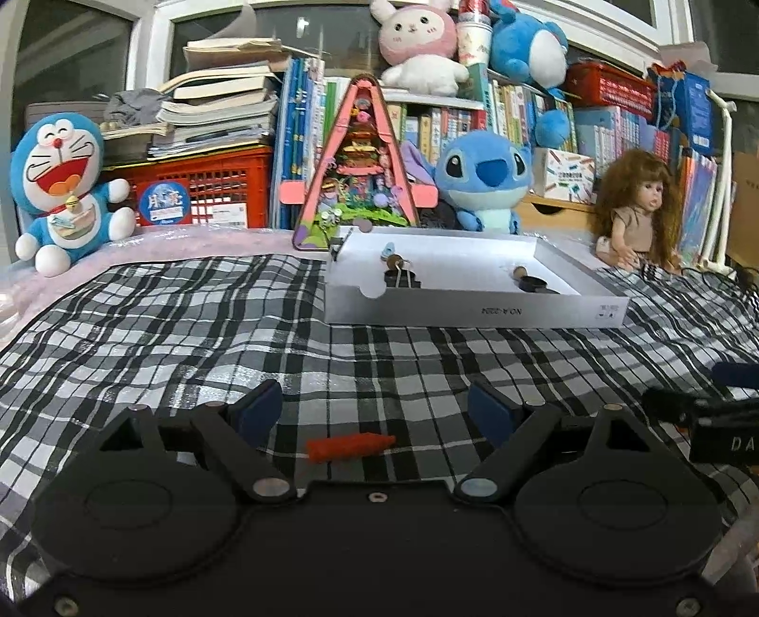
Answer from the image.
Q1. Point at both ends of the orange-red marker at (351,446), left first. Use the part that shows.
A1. (306,451) and (396,440)

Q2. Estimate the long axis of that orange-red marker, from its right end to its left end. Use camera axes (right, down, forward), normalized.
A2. (-0.98, 0.07, -0.21)

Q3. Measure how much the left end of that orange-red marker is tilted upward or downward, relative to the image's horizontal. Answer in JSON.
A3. {"direction": "down", "degrees": 7}

